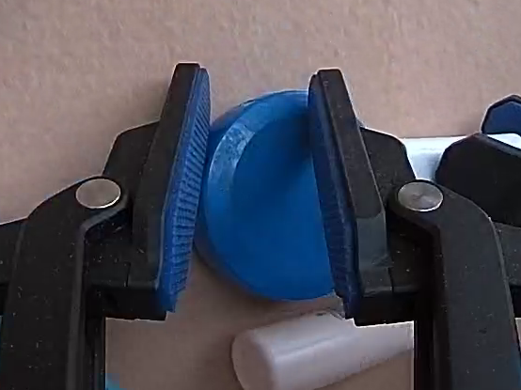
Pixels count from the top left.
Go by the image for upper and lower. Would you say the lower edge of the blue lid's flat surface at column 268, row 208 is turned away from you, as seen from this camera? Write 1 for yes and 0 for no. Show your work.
Normal (right, down, forward): [0.52, 0.19, -0.83]
Result: 1
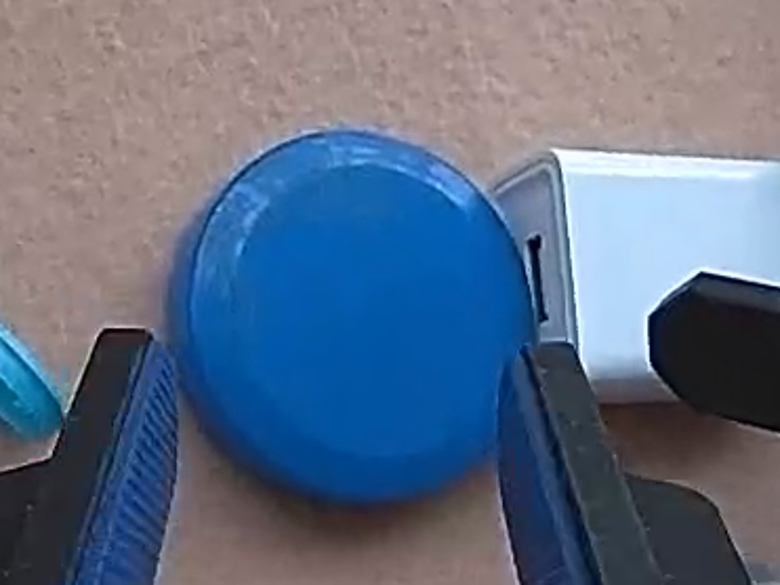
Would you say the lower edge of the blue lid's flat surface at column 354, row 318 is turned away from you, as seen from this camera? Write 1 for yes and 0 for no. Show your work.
Normal (right, down, forward): [0.44, -0.17, -0.88]
Result: 0
